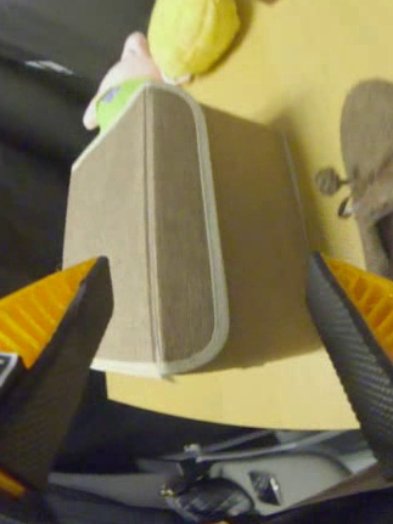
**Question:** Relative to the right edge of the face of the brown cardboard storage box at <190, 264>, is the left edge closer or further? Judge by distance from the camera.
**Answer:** closer

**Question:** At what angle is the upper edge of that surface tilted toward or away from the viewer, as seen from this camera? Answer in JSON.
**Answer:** {"direction": "away", "degrees": 16}

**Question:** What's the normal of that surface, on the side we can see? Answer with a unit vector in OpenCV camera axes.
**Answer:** [0.58, -0.23, -0.78]

